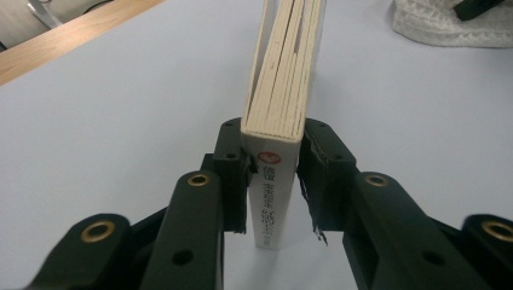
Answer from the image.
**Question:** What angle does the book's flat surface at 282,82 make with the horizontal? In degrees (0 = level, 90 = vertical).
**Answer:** 10°

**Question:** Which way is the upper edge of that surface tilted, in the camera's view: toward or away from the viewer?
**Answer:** away

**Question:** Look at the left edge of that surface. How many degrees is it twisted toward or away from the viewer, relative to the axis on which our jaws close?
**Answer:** away by 2°

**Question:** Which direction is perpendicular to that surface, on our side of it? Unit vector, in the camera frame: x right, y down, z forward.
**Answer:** (-0.04, -0.40, -0.92)

